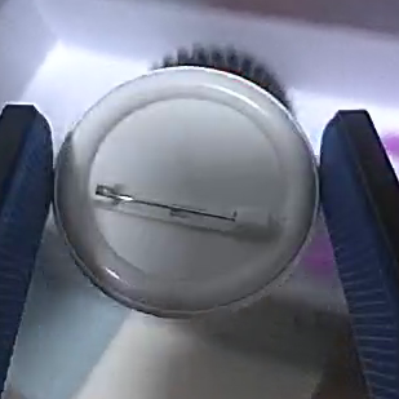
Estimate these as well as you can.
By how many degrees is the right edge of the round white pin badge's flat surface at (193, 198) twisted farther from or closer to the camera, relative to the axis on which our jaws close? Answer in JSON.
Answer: {"direction": "closer", "degrees": 1}
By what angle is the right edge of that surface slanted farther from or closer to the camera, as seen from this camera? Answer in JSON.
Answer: {"direction": "none", "degrees": 0}
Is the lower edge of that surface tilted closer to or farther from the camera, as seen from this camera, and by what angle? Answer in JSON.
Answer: {"direction": "closer", "degrees": 16}
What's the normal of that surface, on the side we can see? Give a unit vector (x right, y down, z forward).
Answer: (0.00, -0.27, -0.96)
